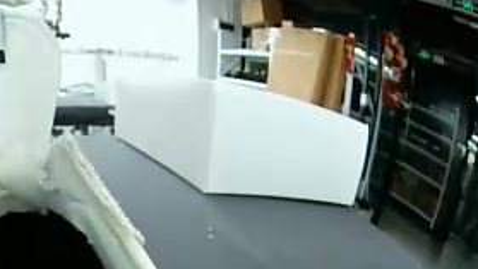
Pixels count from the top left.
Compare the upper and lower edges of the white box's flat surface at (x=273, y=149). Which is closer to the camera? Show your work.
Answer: Normal (right, down, forward): (0.56, 0.22, -0.80)
Result: The upper edge
